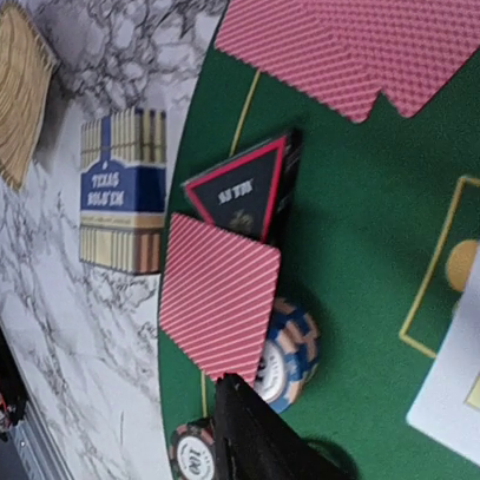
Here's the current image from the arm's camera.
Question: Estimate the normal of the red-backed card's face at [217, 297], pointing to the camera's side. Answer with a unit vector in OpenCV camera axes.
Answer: [-0.81, -0.01, -0.58]

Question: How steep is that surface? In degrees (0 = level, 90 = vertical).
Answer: 14°

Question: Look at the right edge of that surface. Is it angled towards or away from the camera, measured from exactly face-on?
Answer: Towards

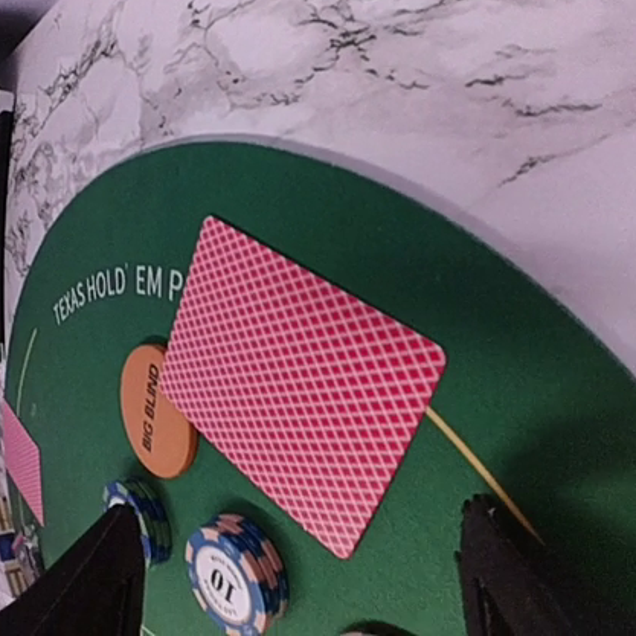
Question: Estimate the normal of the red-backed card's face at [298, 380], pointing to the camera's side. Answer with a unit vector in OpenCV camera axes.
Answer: [-0.64, 0.04, -0.77]

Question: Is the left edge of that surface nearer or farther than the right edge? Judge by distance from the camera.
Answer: Farther

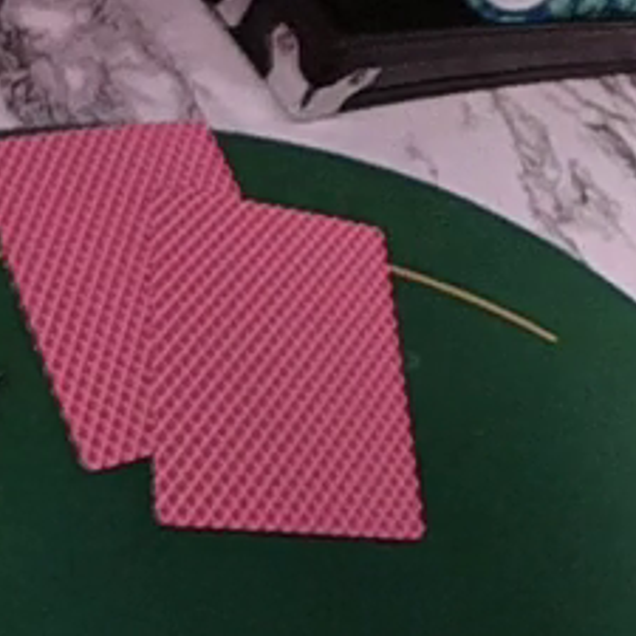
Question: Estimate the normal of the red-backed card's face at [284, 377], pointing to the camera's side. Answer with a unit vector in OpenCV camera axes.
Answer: [0.42, -0.51, -0.75]

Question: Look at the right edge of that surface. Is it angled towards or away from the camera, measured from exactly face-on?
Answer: Away

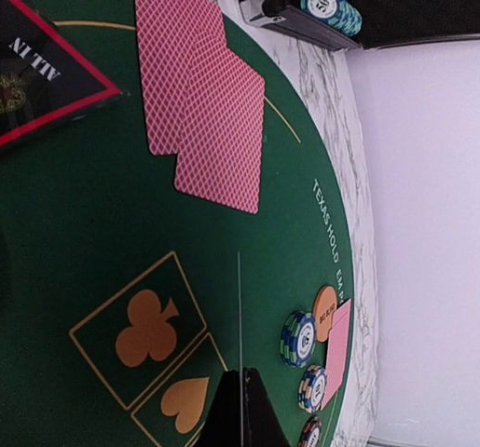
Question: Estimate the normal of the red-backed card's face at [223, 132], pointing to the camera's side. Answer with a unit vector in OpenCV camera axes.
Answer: [0.81, -0.02, -0.59]

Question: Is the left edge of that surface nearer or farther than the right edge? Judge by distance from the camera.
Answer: Nearer

